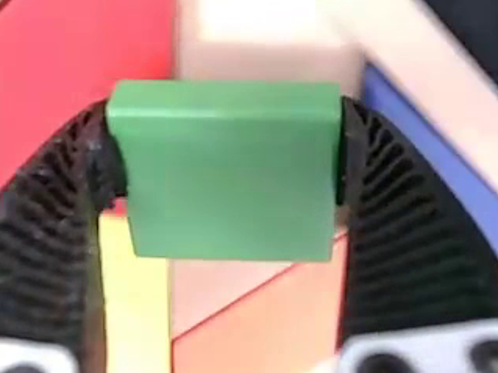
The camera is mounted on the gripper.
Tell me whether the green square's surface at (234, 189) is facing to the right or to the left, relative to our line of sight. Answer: left
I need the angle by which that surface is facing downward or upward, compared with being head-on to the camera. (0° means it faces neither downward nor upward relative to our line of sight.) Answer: down by 44°
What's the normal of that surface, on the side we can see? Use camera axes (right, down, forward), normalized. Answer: [-0.09, 0.69, -0.72]
